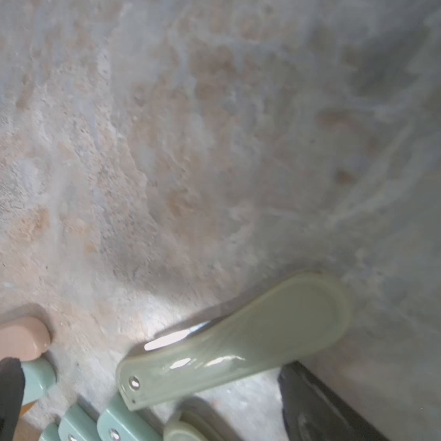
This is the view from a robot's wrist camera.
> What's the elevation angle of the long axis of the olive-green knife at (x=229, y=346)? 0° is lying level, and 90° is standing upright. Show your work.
Ends: right (x=351, y=298); left (x=118, y=391)
Axis, left to right (right, down, forward): (0.83, -0.51, -0.22)
Up: (-0.21, 0.14, -0.97)
Result: 2 degrees
